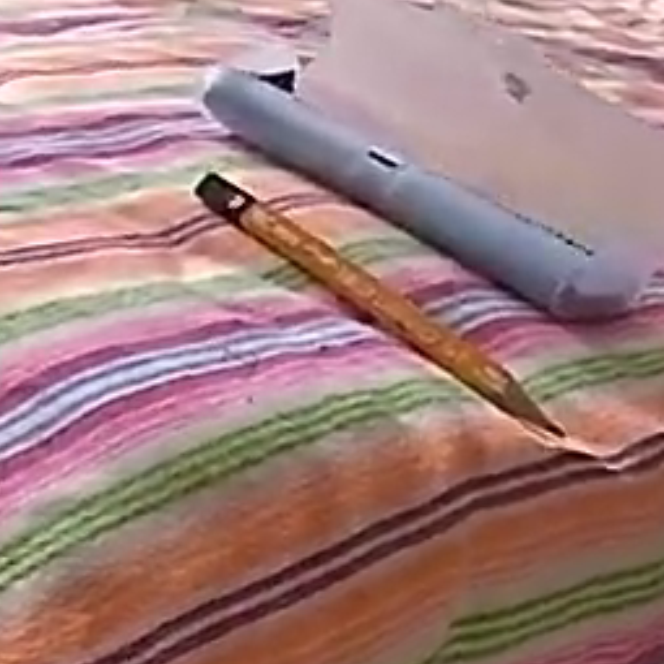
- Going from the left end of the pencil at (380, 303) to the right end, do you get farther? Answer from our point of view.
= No
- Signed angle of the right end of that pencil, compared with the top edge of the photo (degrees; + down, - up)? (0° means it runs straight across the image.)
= 35
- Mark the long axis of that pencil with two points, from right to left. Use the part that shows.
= (557, 432) and (197, 183)
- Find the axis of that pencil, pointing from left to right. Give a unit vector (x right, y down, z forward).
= (0.67, 0.47, -0.57)
